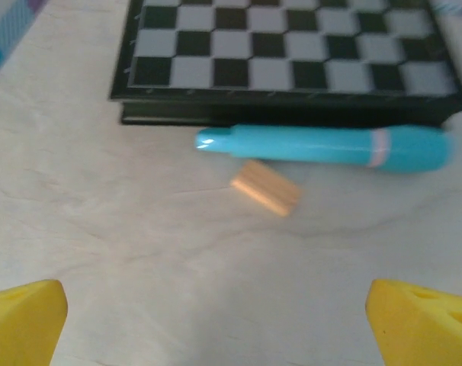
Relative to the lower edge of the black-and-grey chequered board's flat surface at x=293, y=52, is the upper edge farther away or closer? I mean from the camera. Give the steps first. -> Normal (right, down, forward): [0.06, -0.41, -0.91]
Result: Farther away.
